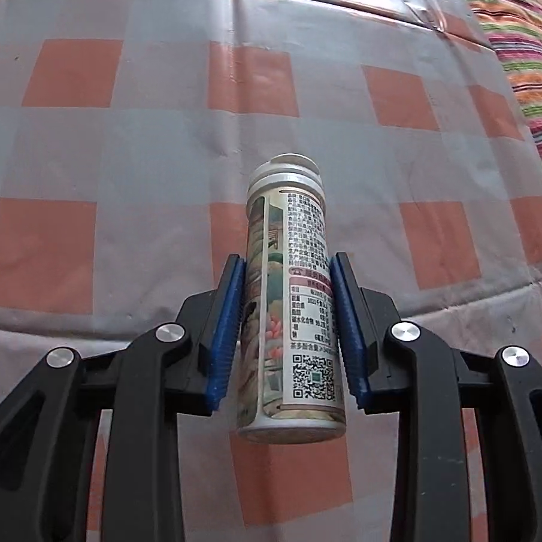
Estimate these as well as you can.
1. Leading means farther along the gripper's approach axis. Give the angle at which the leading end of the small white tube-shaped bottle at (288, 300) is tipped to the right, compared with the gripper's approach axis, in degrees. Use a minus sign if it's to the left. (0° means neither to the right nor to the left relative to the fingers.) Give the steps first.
Ends: upper (286, 154); lower (290, 443)
Axis, lower to upper (right, down, forward): [0.02, -0.84, 0.54]
Fingers: [0.03, -0.52, 0.86]
Result: 0
